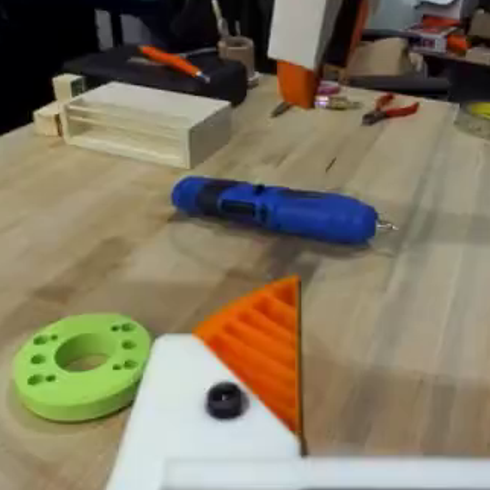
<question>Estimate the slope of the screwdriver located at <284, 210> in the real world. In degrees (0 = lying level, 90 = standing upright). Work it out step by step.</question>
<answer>Ends: right <394, 231>; left <172, 189>
Axis, left to right (right, down, forward): (0.91, 0.19, -0.37)
Up: (-0.01, -0.85, -0.53)
Result: 1°</answer>
